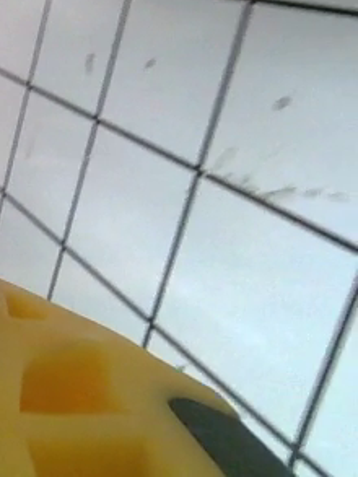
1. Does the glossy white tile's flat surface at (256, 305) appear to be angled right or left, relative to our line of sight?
left
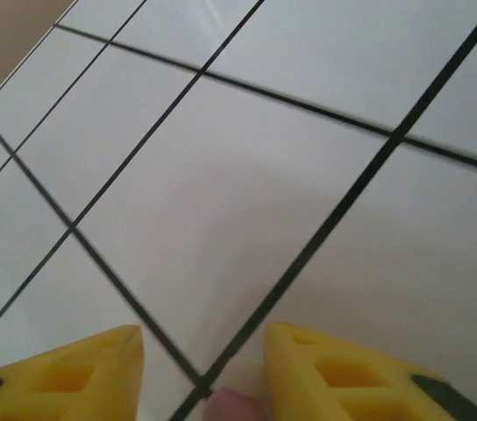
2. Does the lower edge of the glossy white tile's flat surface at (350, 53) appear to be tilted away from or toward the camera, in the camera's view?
toward the camera
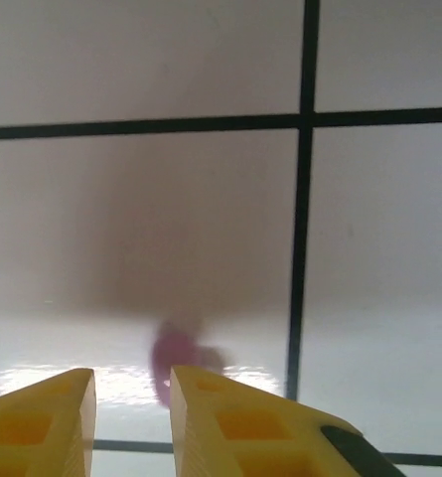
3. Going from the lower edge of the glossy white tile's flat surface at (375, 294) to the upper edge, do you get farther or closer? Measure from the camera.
closer
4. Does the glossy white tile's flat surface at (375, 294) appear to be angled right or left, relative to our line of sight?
right
